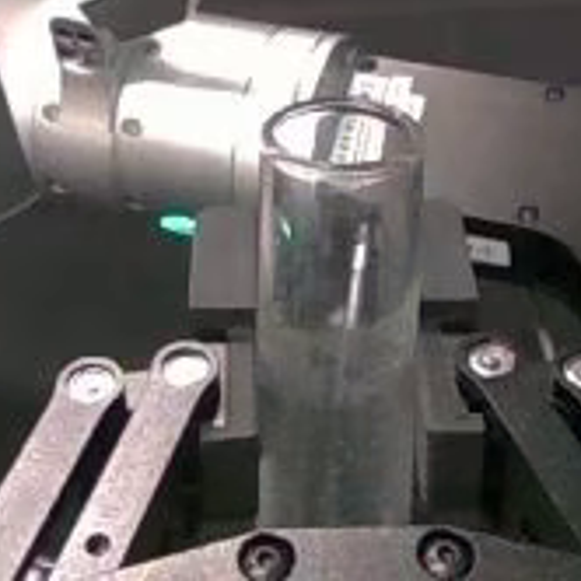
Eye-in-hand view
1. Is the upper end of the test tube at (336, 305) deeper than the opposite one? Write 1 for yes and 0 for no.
0
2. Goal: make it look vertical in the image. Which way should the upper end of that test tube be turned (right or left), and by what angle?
Turn it right by 1 degree.
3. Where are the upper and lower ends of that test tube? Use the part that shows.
(333, 103) and (339, 528)
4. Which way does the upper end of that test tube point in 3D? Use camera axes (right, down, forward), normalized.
[-0.01, -0.94, -0.34]
